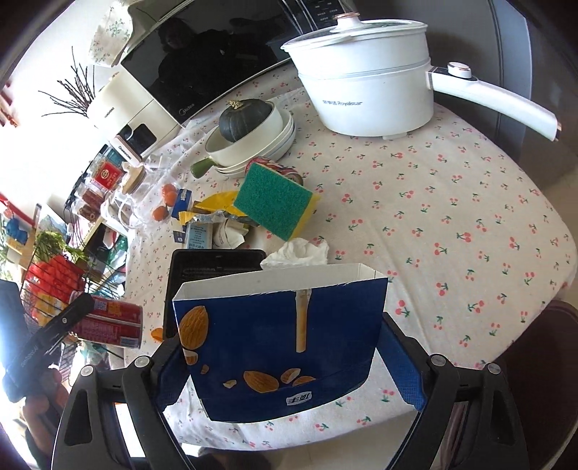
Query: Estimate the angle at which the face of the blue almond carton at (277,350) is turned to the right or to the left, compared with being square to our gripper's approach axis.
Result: Right by 17 degrees
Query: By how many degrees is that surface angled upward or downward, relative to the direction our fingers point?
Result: Up by 8 degrees
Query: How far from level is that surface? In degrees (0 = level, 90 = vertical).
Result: 55 degrees
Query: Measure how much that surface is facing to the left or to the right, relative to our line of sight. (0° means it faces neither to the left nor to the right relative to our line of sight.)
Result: Right by 17 degrees
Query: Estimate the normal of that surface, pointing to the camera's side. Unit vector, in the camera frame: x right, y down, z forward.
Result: (0.29, 0.04, -0.96)
